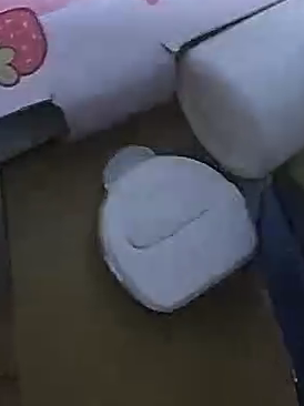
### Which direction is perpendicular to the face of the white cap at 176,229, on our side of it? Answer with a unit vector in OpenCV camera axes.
x=0.07, y=-0.17, z=-0.98

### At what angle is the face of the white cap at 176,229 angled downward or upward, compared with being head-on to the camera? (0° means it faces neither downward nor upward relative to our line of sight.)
8 degrees up

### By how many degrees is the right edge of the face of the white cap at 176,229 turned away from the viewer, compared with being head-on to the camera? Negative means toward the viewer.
6

